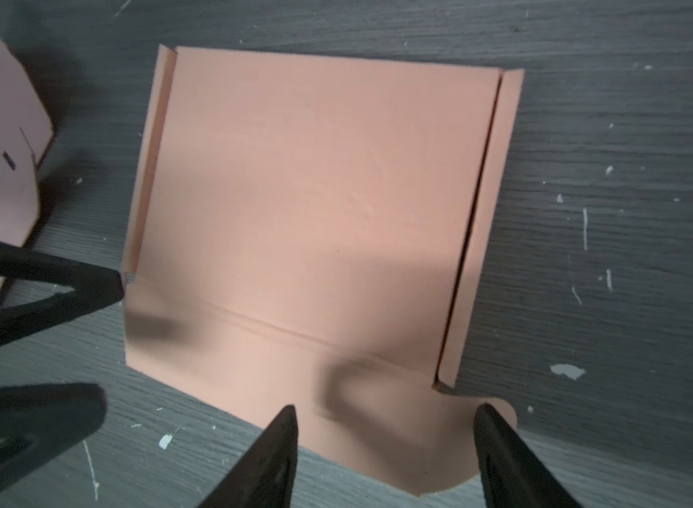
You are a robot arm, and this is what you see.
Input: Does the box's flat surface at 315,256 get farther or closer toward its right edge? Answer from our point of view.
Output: closer
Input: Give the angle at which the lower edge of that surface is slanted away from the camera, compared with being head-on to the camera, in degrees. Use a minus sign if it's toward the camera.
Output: -6
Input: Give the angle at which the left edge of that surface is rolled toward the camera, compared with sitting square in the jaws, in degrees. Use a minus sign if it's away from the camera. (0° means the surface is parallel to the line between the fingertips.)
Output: -17
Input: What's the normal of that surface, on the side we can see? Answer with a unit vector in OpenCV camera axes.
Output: [-0.41, -0.09, -0.91]
